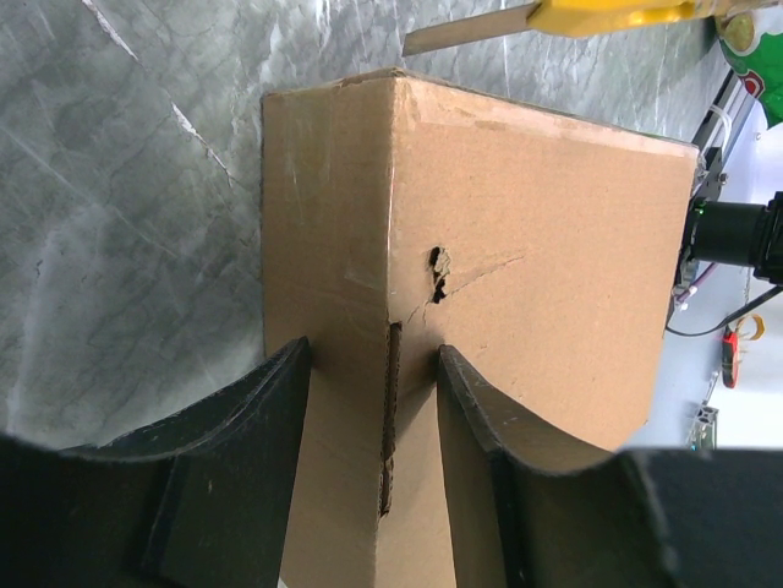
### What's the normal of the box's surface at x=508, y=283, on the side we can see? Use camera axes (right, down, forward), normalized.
(0.69, 0.20, -0.69)

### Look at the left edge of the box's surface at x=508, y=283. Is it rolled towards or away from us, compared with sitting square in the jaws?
Towards us.

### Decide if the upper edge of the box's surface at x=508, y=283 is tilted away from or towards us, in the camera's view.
Towards us.

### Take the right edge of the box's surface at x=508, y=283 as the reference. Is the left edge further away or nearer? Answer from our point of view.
Nearer.

